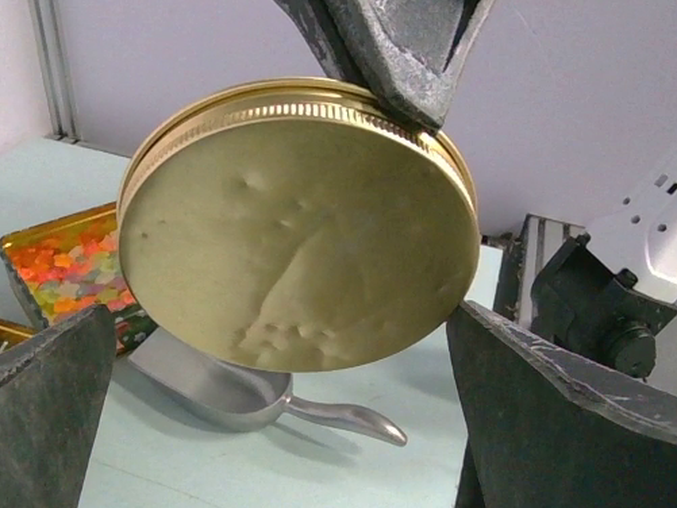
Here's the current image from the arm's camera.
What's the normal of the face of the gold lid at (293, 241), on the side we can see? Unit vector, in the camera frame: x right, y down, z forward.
(0.11, 0.68, -0.72)

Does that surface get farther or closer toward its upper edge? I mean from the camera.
closer

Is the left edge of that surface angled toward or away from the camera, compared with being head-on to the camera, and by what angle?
4° toward the camera

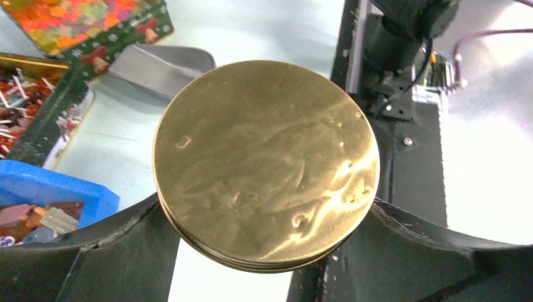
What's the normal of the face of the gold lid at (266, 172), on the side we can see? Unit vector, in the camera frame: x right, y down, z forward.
(0.06, -0.44, -0.90)

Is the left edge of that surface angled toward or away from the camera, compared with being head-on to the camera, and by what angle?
3° toward the camera

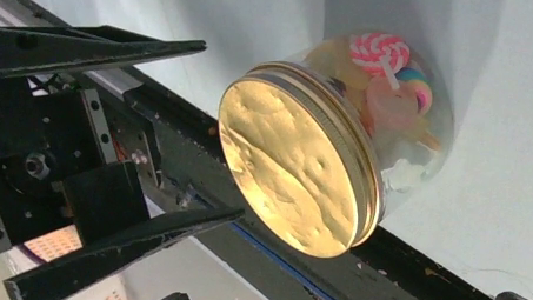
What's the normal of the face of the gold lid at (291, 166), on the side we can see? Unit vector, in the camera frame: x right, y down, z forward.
(-0.74, 0.42, -0.52)

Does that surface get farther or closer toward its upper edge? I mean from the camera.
closer

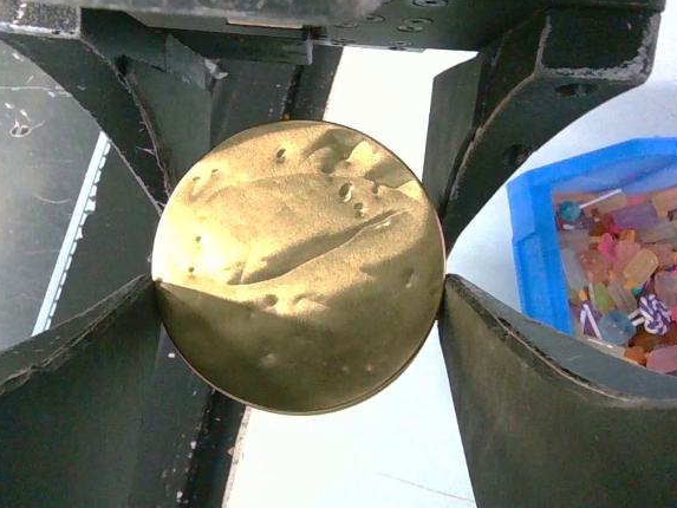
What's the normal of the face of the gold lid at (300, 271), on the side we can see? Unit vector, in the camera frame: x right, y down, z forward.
(0.01, -0.05, -1.00)

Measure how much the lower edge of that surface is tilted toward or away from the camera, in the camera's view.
1° toward the camera

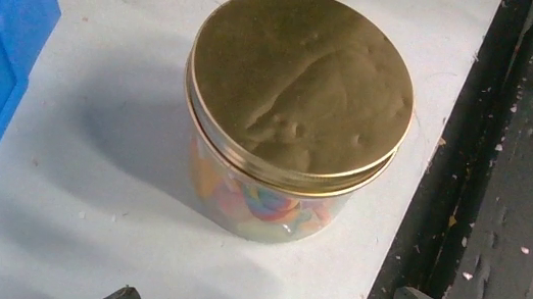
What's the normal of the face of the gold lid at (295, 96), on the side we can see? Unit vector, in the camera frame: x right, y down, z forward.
(0.16, -0.52, -0.84)

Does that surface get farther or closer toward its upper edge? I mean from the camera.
farther

